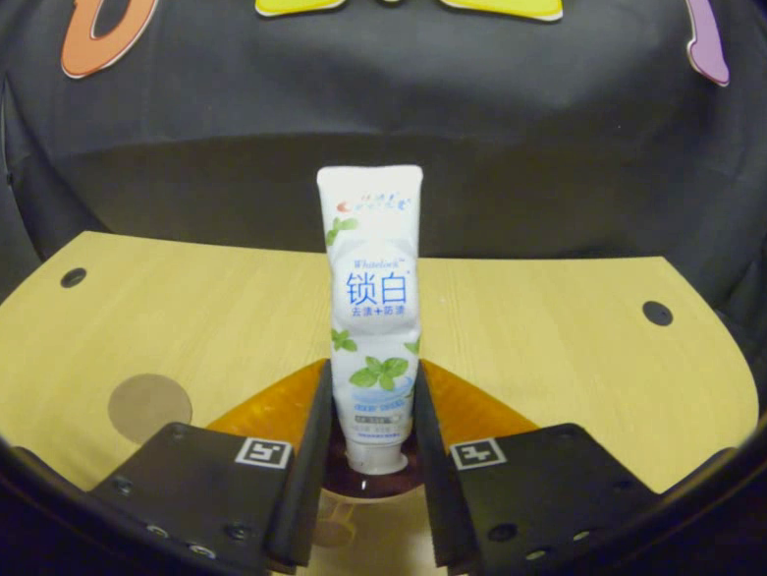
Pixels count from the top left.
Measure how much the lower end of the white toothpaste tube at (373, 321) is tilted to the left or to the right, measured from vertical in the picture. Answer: 0 deg
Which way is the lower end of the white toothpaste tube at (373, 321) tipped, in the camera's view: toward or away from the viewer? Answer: away from the viewer
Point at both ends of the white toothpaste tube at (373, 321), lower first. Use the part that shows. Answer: (372, 474) and (373, 165)
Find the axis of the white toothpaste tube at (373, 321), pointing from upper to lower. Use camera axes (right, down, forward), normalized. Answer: (0.00, 1.00, 0.08)
